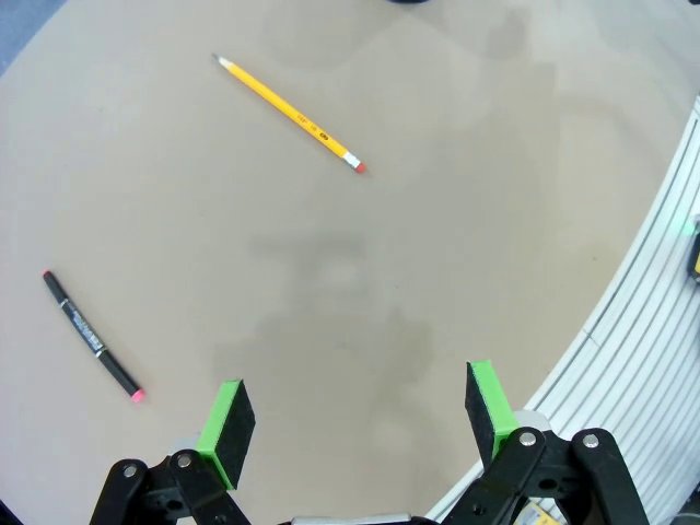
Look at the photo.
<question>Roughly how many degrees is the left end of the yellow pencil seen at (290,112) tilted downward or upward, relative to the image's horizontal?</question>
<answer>37° up</answer>
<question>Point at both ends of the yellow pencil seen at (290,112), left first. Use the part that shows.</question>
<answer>(214,56) and (364,171)</answer>
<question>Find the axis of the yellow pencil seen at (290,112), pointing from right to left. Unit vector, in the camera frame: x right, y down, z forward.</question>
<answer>x=-0.77, y=-0.64, z=-0.04</answer>
